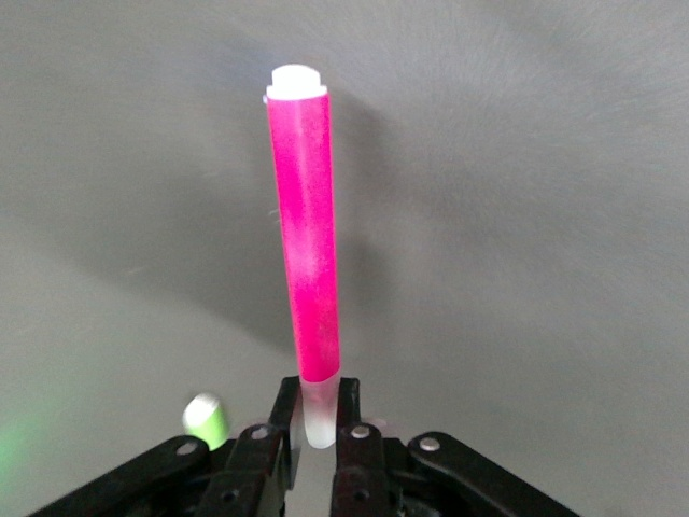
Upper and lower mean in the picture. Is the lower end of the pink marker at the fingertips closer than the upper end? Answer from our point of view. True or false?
False
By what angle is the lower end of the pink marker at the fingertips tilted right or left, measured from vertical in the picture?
4 degrees right
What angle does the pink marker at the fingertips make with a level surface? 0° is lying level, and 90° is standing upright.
1 degree
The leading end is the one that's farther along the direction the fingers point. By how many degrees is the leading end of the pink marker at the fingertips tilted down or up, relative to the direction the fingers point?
63 degrees down
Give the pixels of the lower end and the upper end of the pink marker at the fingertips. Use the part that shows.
(322, 447) and (297, 64)
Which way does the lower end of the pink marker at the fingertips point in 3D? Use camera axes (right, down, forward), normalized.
[0.01, 0.86, 0.52]
